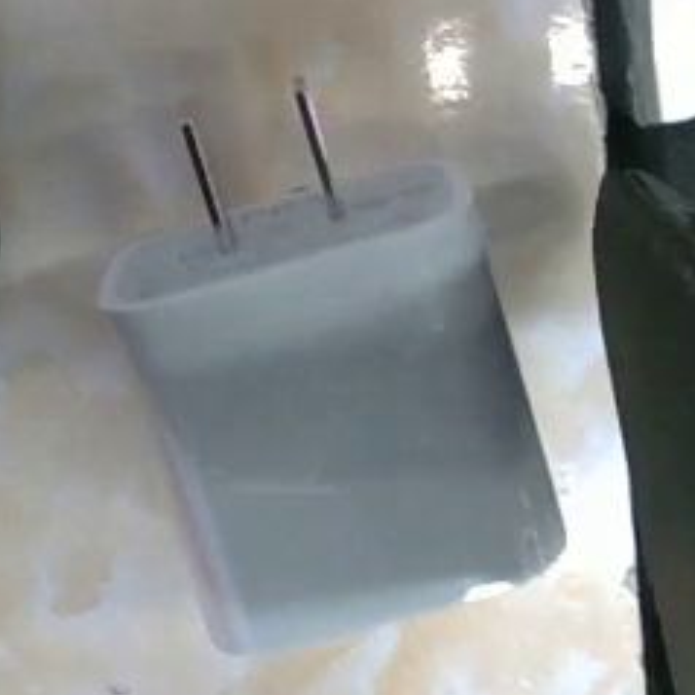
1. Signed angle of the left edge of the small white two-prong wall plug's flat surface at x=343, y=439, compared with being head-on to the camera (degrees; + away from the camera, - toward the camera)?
-3
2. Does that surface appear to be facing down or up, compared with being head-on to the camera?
Down
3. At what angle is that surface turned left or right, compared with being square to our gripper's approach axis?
Right by 1°
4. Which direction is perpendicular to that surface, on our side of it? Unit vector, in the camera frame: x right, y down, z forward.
[0.05, 0.42, -0.91]
